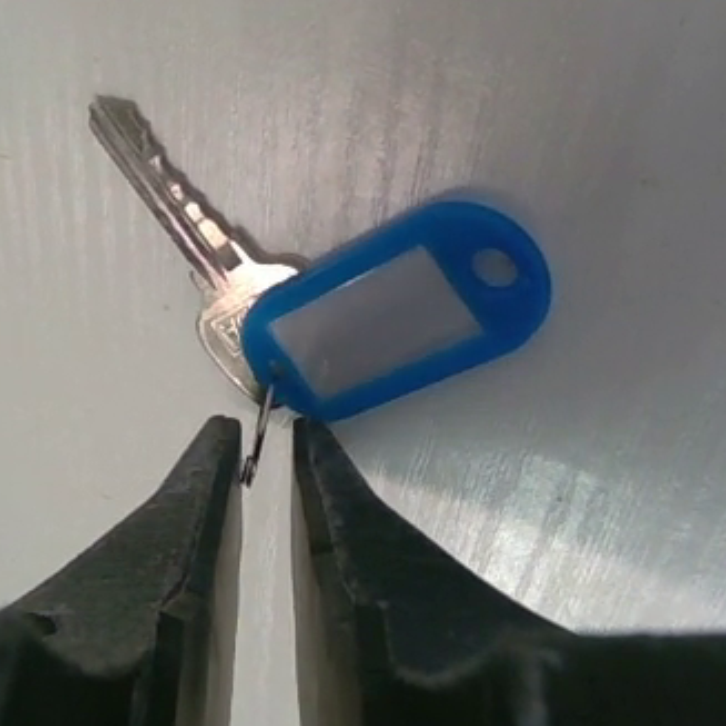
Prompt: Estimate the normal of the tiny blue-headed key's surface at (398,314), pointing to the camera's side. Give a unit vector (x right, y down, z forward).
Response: (-0.41, 0.49, -0.77)

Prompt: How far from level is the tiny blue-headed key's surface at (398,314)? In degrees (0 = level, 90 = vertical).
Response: 3 degrees

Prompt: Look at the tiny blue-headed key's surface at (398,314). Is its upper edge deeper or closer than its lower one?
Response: closer

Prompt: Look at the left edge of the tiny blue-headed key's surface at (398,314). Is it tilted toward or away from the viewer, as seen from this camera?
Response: away

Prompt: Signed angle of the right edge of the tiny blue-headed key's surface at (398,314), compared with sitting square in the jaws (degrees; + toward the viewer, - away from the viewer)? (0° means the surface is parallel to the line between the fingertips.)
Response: 29

